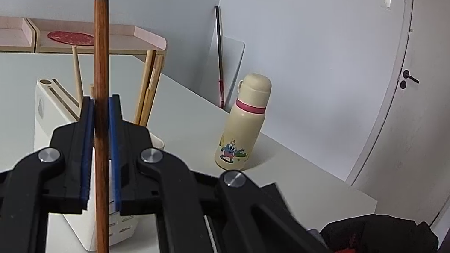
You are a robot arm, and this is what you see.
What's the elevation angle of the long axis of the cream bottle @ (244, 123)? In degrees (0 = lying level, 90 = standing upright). 84 deg
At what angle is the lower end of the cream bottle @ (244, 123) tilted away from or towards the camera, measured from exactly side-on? 18 deg away
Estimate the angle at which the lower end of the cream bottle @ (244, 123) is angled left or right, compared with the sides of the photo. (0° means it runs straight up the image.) 17 deg left
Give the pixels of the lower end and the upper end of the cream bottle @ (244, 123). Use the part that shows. (227, 171) and (257, 74)
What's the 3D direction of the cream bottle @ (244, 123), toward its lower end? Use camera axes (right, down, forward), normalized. x=-0.25, y=0.91, z=0.33
